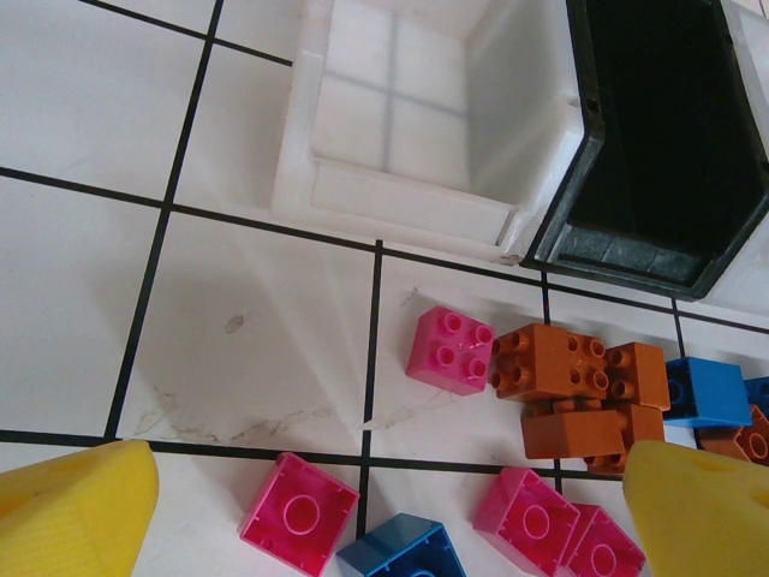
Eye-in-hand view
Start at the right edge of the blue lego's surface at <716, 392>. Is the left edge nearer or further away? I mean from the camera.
nearer

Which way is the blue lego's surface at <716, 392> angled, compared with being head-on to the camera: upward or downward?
up

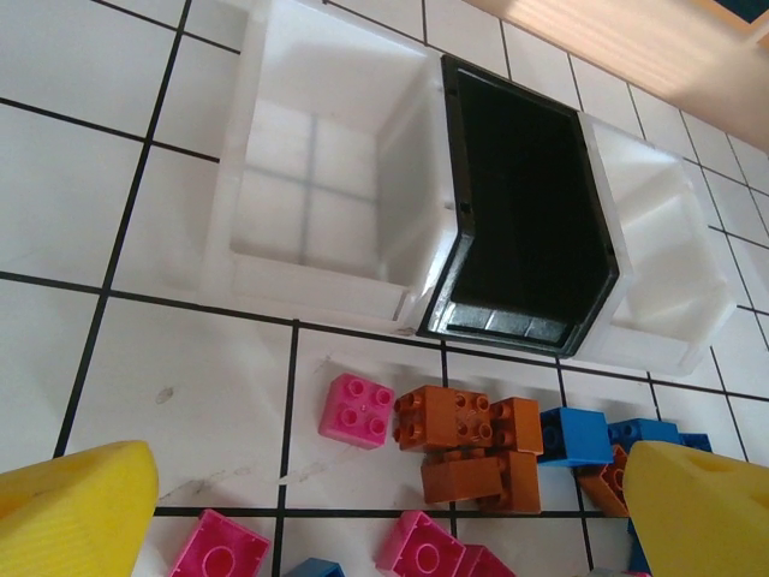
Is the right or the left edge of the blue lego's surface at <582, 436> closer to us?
the left edge

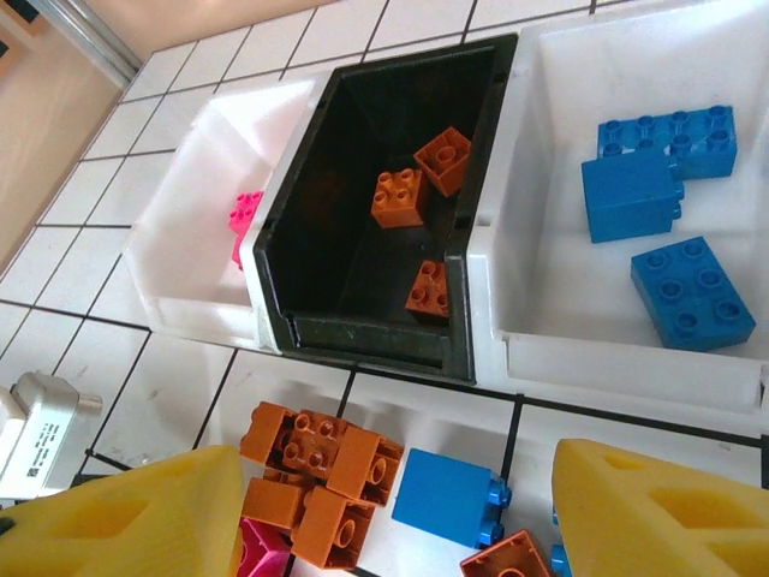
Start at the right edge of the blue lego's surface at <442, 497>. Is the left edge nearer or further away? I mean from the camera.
further away

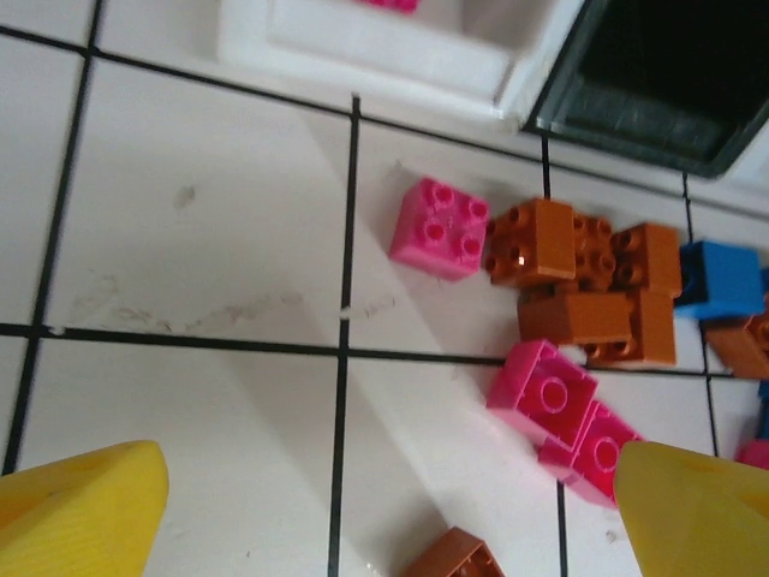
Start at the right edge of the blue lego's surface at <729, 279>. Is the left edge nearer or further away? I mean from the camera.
nearer

